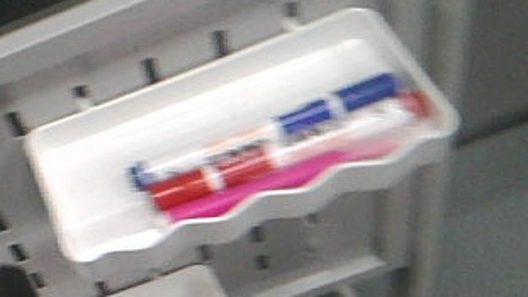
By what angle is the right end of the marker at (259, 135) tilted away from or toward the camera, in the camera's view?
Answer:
9 deg away
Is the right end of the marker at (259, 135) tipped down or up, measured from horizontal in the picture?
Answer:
up
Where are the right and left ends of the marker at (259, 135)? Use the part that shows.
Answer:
(399, 82) and (132, 183)
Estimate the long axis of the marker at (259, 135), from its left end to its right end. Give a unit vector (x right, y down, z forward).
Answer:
[0.91, -0.37, 0.16]
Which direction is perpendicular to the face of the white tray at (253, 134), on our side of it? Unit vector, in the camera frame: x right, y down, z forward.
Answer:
[-0.04, -0.50, -0.87]
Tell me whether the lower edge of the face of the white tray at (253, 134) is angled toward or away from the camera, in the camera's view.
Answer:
toward
